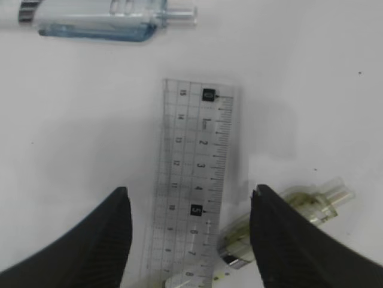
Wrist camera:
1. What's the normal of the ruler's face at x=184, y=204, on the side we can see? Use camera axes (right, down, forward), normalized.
(-0.08, 0.16, -0.98)
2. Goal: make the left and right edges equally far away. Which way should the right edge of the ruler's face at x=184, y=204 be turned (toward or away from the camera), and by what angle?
turn it away from the camera by 6°
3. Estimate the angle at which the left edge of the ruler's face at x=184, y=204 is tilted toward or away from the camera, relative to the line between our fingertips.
away by 6°
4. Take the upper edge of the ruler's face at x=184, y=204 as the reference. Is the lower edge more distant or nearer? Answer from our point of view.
more distant
